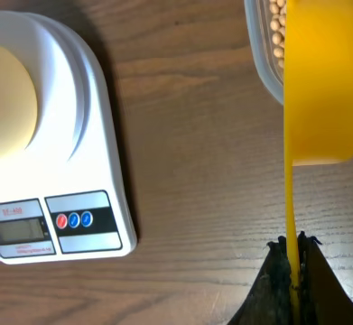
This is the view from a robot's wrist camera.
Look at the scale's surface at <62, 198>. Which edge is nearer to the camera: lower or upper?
Upper.
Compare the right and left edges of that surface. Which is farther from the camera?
Left.
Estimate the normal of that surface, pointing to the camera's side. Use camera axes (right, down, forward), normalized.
[-0.51, 0.19, -0.84]
